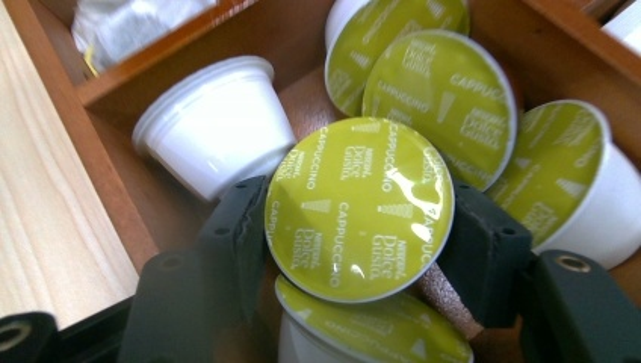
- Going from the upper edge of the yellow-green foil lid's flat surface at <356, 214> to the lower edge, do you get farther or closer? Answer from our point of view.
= closer
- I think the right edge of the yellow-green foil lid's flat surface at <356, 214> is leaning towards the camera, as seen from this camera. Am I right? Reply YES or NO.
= YES
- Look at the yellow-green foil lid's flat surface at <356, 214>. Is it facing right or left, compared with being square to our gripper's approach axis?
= left
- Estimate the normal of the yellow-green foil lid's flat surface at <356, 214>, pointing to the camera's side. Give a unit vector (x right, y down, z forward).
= (-0.26, -0.41, -0.88)
